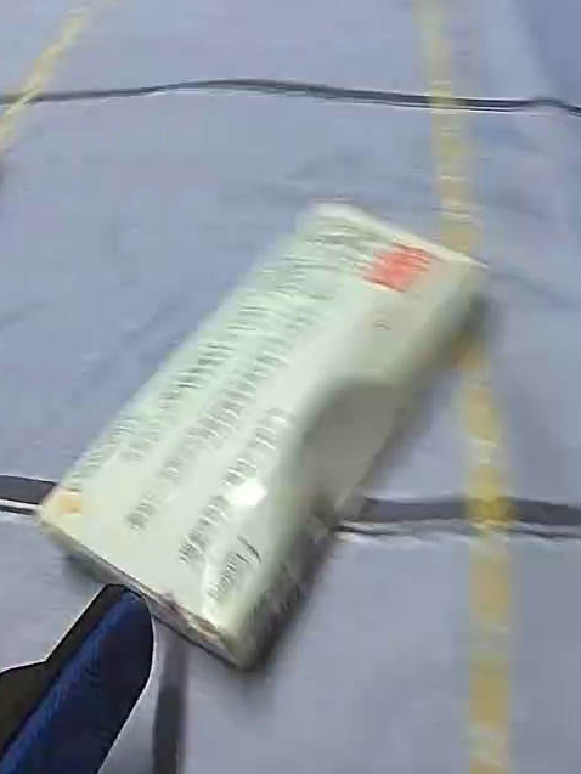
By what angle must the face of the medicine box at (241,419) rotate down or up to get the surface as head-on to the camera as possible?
Turn it down by 36°
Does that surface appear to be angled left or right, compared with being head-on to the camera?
Left
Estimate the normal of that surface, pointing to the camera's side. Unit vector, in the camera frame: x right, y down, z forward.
(-0.08, -0.62, -0.78)
